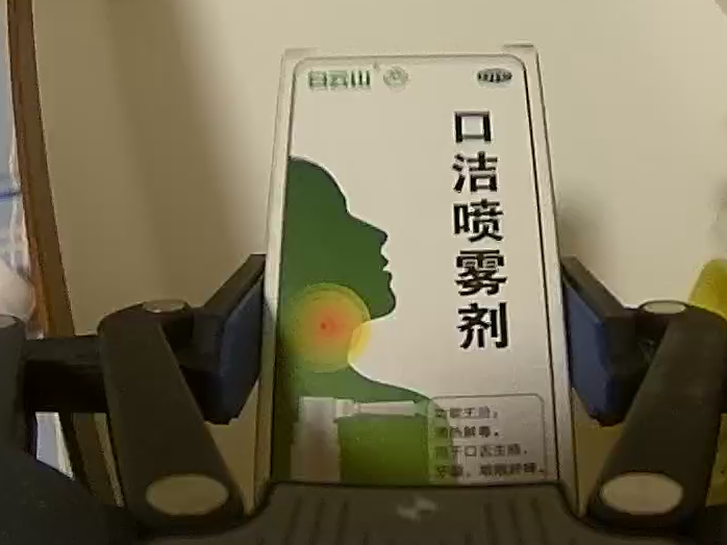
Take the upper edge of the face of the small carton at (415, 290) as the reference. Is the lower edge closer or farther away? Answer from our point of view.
closer

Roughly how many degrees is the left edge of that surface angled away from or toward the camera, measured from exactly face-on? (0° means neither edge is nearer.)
away from the camera by 2°

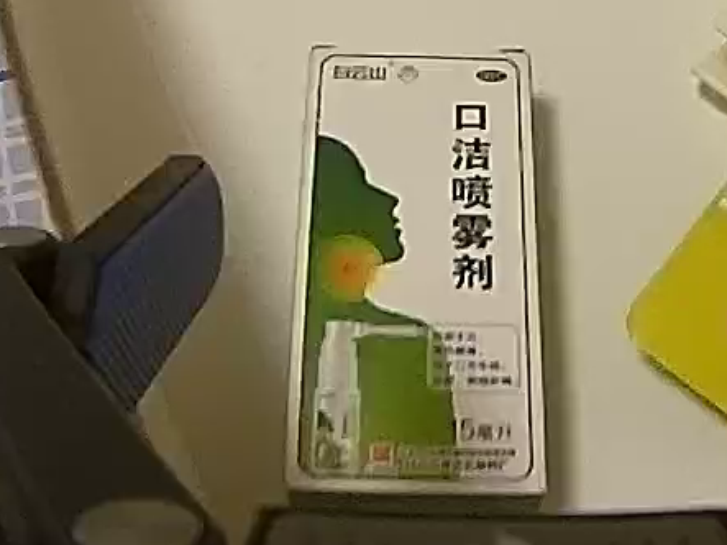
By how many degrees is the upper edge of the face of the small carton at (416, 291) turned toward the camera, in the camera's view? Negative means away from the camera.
-22

